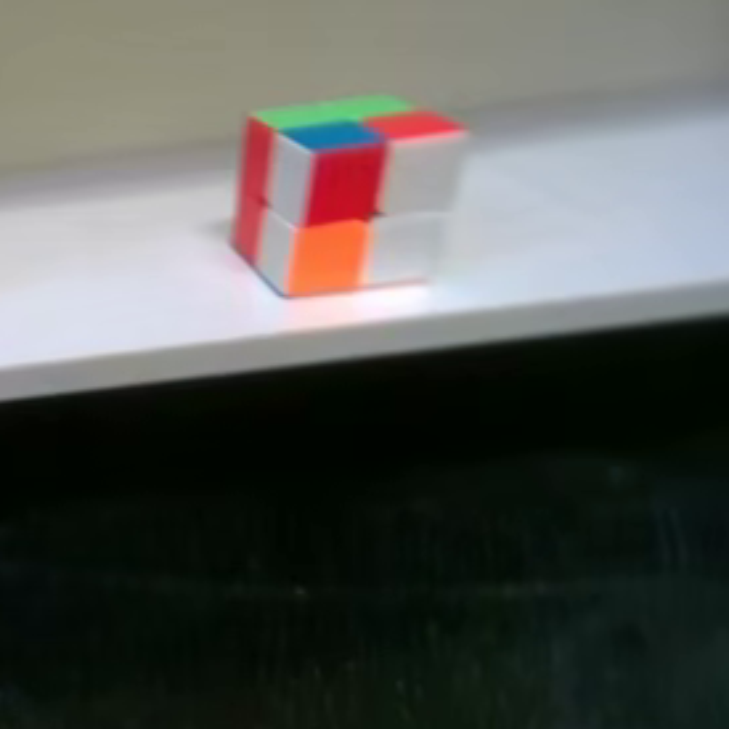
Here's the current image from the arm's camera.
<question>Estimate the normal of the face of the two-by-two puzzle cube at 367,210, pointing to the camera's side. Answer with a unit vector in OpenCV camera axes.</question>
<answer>x=0.46, y=0.50, z=-0.73</answer>
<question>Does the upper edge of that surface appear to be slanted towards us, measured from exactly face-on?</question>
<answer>Yep</answer>
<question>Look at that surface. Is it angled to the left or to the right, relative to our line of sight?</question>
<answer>Right</answer>
